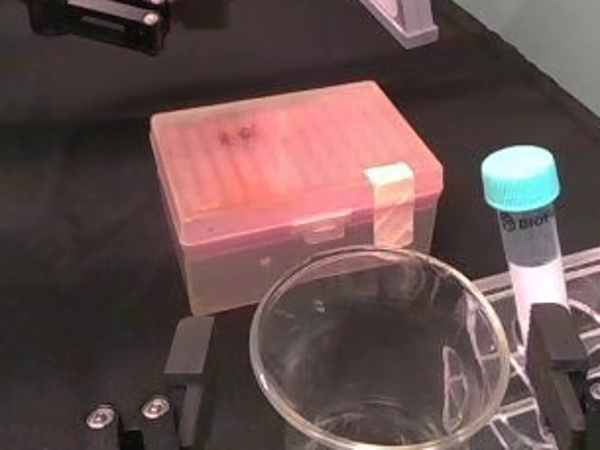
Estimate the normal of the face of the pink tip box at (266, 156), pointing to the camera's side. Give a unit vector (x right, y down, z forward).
x=0.03, y=-0.73, z=-0.68

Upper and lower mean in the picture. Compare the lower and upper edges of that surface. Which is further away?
upper

